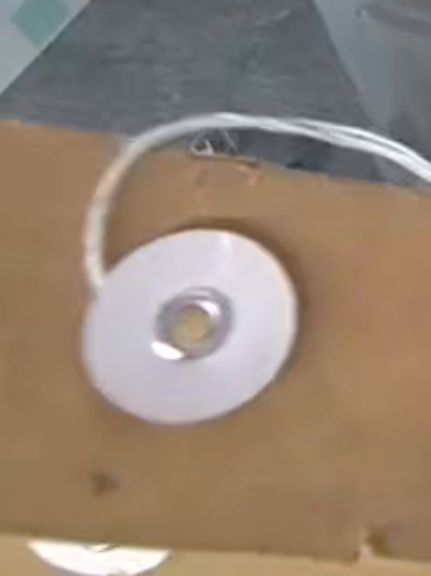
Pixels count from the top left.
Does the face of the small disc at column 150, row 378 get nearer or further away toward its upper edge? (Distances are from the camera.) Further away.
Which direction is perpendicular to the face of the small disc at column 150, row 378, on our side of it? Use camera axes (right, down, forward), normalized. x=0.02, y=-0.32, z=-0.95
